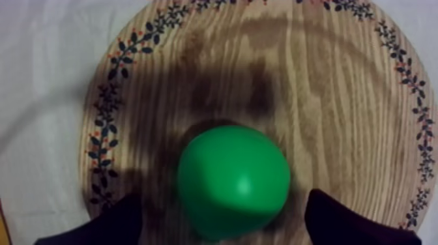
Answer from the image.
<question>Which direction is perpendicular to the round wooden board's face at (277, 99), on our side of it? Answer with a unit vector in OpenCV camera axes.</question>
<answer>x=-0.01, y=0.01, z=-1.00</answer>
